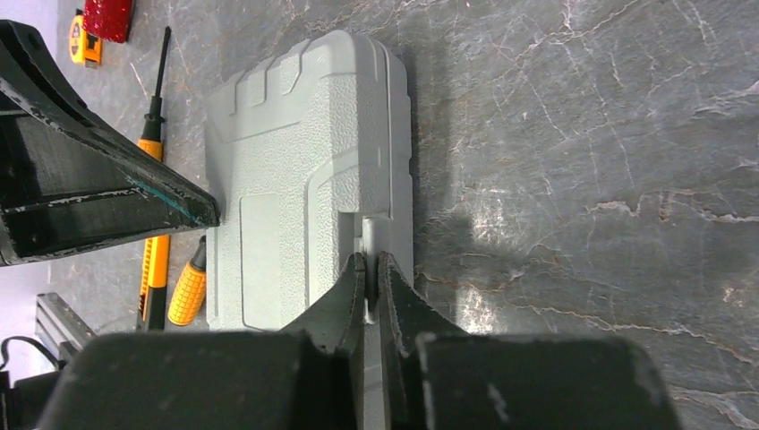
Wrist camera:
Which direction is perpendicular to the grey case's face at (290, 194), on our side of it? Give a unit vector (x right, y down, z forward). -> [-0.62, -0.02, -0.78]
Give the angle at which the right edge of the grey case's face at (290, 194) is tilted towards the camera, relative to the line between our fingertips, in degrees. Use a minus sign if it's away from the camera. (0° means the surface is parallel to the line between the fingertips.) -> 38
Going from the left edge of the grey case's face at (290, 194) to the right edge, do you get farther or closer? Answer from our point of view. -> Closer
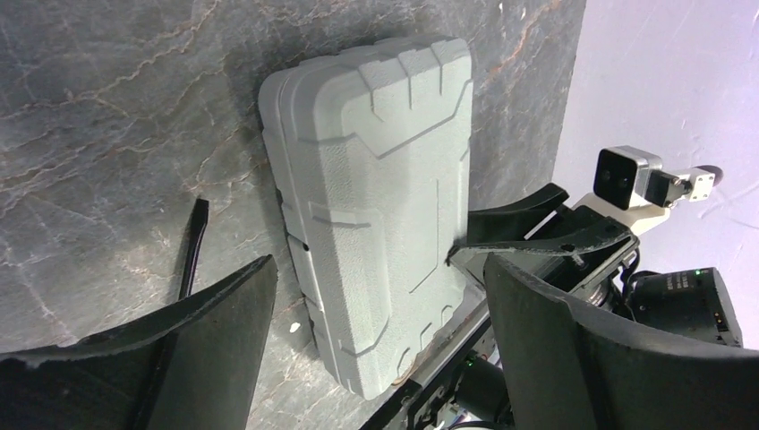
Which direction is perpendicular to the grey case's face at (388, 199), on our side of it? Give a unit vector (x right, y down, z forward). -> [0.74, 0.30, -0.60]
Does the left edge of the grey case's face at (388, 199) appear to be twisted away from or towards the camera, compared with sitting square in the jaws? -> Towards the camera
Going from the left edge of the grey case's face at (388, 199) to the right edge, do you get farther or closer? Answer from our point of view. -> Farther
